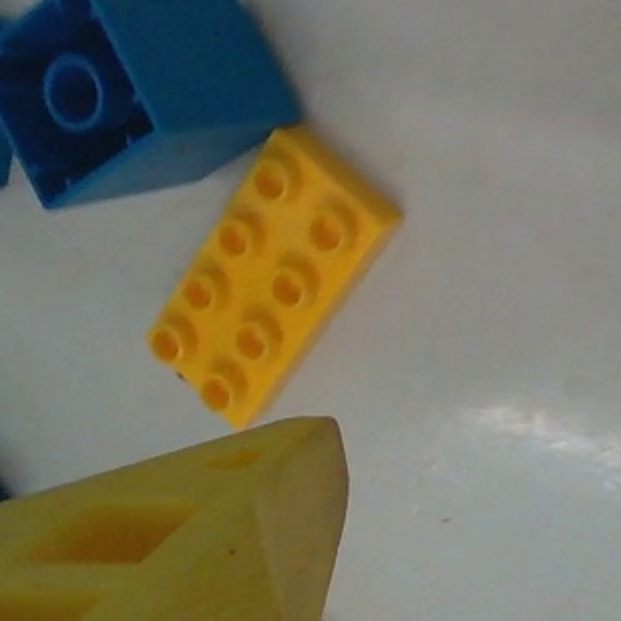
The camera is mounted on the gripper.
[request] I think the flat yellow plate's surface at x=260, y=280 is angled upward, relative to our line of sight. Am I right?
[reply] no
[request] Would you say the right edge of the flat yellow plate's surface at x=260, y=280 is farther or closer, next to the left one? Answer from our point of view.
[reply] closer
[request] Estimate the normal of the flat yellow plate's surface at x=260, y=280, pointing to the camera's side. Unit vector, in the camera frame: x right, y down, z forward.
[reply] x=-0.56, y=0.28, z=-0.78
